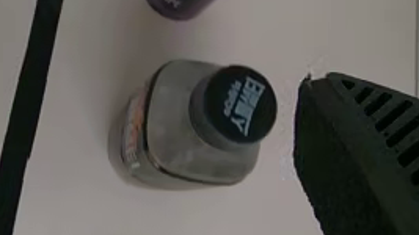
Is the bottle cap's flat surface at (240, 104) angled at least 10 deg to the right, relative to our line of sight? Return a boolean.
true
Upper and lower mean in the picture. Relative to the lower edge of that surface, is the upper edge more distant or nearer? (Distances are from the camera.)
more distant
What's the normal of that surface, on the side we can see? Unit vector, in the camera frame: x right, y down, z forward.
x=0.35, y=-0.19, z=-0.92
